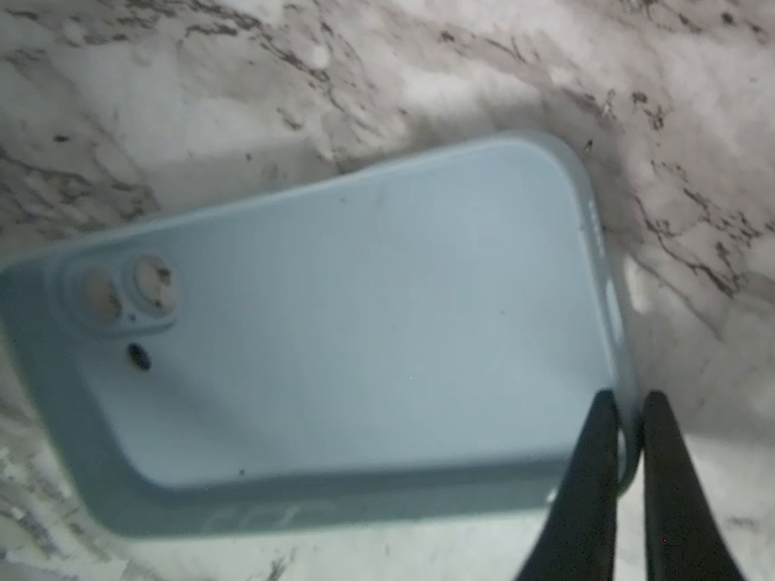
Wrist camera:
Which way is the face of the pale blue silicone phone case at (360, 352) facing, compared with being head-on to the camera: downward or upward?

down

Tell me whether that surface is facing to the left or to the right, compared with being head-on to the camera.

left

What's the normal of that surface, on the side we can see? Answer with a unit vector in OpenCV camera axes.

[-0.58, 0.39, -0.72]

